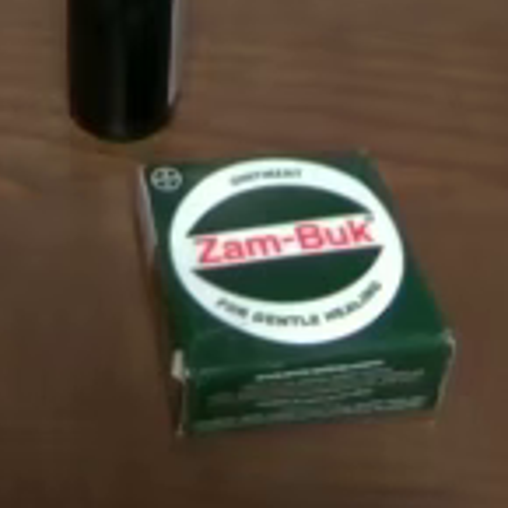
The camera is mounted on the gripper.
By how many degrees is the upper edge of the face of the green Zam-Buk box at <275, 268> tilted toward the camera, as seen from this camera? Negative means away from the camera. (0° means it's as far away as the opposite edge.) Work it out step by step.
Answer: Normal (right, down, forward): x=0.05, y=-0.62, z=-0.78
Result: -38
